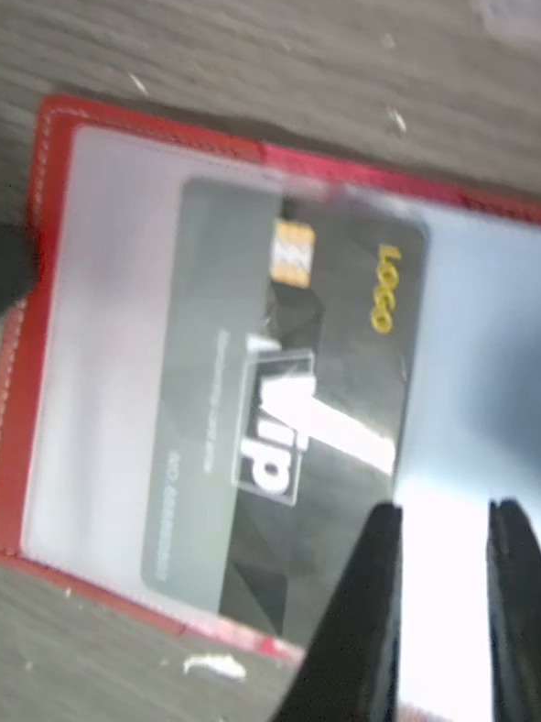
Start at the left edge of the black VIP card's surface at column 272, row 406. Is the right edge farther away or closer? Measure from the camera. closer
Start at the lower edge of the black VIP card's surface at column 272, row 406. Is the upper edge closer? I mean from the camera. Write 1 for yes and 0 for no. 1
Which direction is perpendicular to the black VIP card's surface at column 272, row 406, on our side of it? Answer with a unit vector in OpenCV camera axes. [-0.50, 0.27, -0.82]
